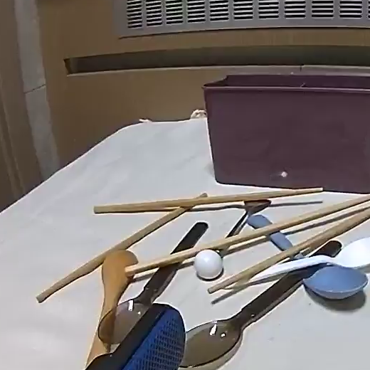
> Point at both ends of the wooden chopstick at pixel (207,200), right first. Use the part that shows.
(322,189) and (94,211)
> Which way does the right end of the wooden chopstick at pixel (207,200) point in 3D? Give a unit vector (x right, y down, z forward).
(0.96, -0.09, -0.28)
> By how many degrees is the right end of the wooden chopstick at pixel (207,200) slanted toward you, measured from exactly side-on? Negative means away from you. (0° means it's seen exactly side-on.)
14
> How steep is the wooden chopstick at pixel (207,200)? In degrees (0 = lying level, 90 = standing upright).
3 degrees.
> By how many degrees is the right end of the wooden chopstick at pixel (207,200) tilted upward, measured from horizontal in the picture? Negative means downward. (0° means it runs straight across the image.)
5
